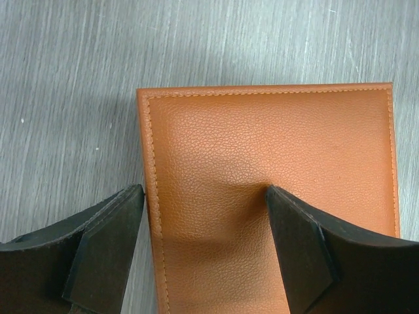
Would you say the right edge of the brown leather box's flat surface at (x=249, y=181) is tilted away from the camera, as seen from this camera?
Yes
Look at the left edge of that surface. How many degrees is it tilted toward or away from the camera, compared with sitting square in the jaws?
13° toward
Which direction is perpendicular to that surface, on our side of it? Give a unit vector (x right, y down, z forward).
[0.23, 0.02, -0.97]
